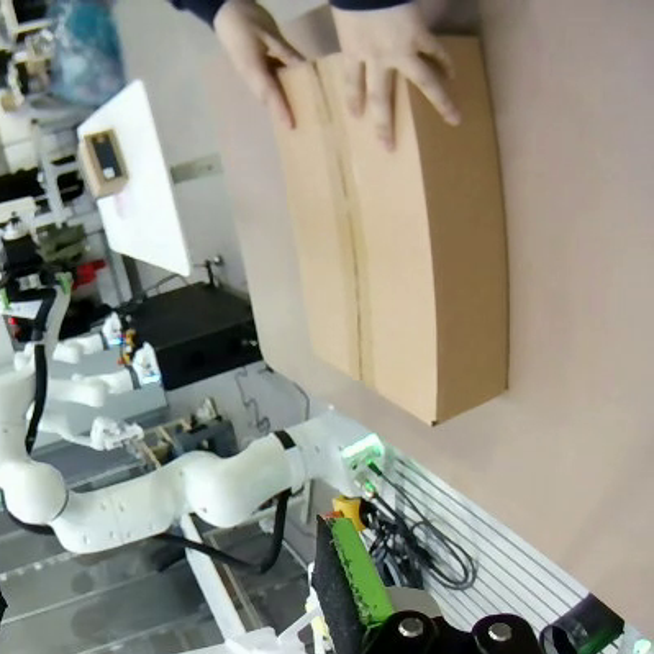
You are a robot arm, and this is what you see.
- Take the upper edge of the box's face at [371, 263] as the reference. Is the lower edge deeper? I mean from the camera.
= Yes.
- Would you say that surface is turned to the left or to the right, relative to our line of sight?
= Left.
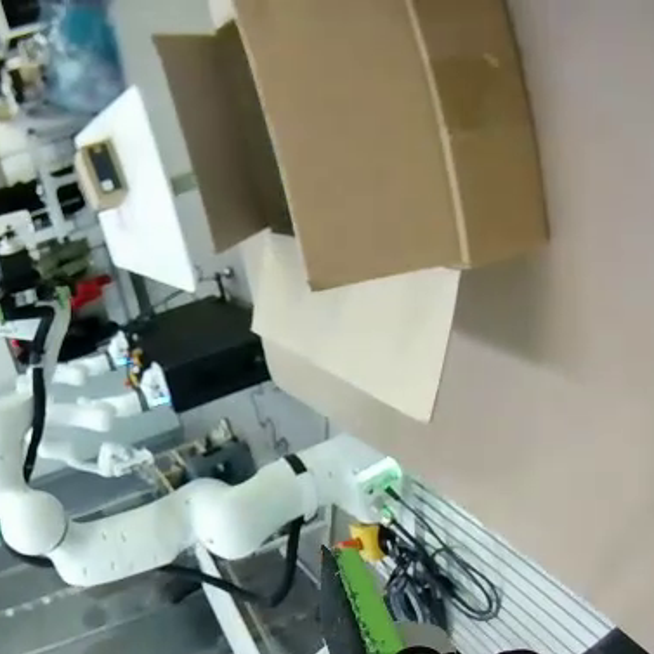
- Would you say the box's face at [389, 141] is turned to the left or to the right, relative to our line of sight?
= Right.
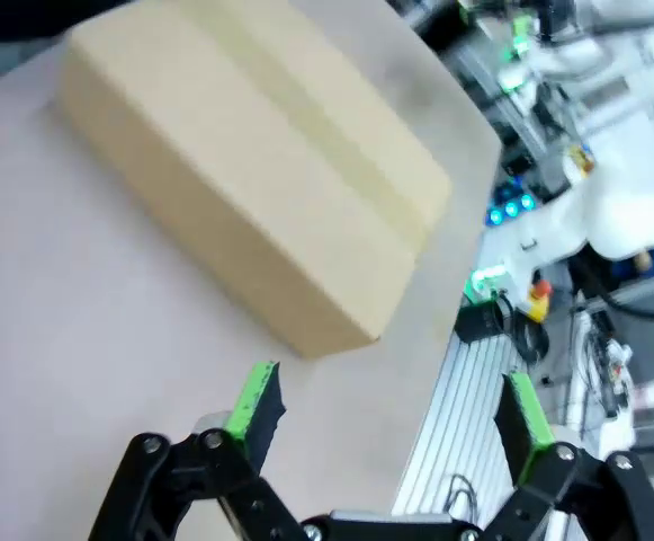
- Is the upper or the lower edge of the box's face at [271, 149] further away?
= Upper.
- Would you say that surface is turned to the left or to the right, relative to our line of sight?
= Right.
